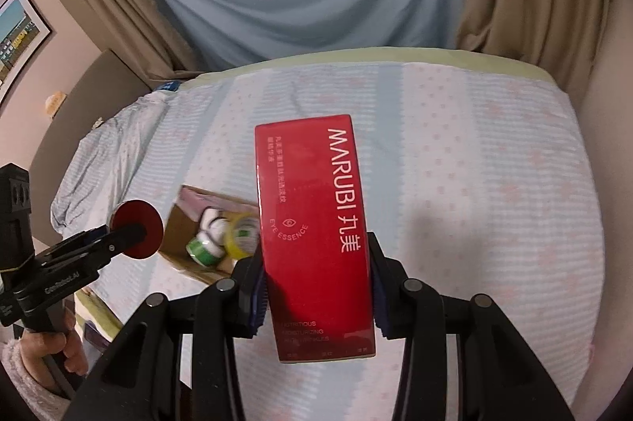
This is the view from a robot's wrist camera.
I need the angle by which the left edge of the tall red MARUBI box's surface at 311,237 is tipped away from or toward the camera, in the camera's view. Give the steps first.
Normal (right, down, forward): (0.02, 0.04, -1.00)
Result: 0°

